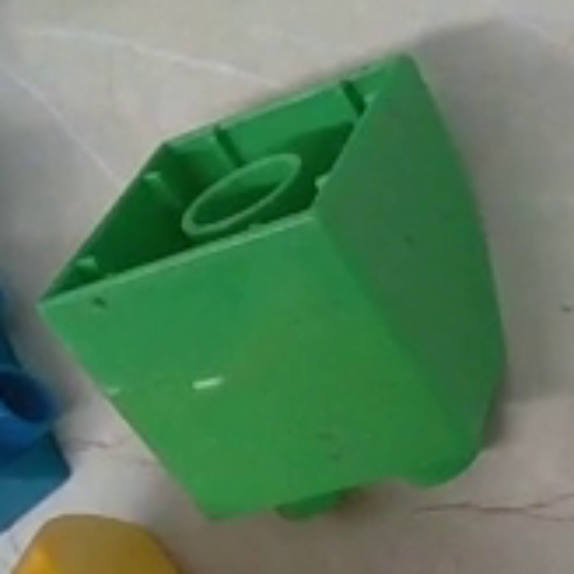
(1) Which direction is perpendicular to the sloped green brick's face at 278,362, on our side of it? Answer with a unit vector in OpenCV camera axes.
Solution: (-0.31, 0.56, -0.77)
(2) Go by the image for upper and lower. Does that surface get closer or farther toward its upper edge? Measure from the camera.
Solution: closer
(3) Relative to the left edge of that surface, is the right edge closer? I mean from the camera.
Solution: yes
